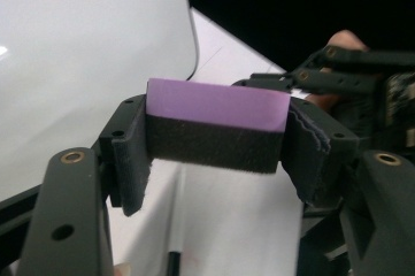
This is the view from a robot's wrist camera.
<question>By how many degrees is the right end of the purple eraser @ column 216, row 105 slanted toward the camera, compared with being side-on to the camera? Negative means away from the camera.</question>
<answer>4</answer>
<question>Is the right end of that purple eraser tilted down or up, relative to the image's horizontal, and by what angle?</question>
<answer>down by 7 deg</answer>
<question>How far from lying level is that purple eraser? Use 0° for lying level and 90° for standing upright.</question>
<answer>26 deg</answer>
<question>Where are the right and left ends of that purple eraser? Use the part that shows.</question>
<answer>column 287, row 114 and column 146, row 97</answer>
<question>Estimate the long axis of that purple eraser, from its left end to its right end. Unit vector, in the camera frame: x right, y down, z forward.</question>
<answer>[0.99, 0.14, -0.09]</answer>
